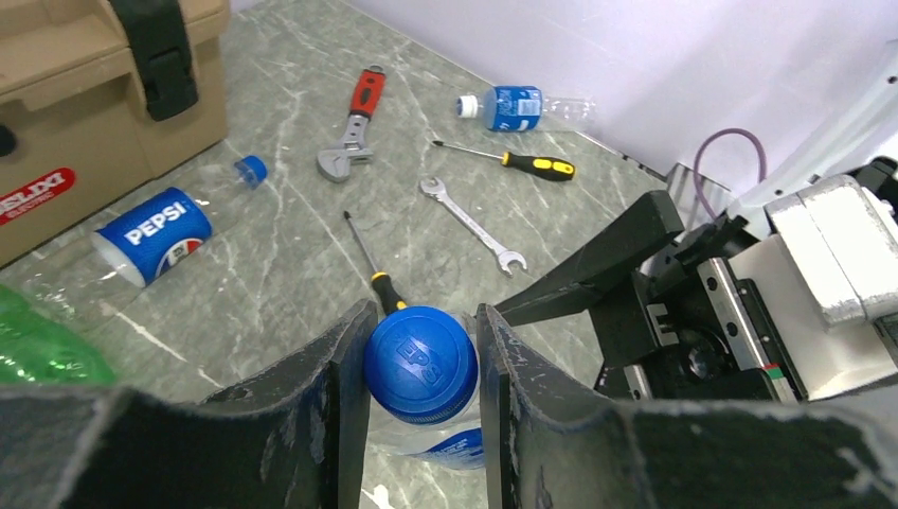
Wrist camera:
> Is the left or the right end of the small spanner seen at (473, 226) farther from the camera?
The left end
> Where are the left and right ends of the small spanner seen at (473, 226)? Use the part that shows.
(423, 178) and (522, 273)
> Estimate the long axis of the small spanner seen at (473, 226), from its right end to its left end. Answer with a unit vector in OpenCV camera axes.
(-0.68, -0.68, 0.29)
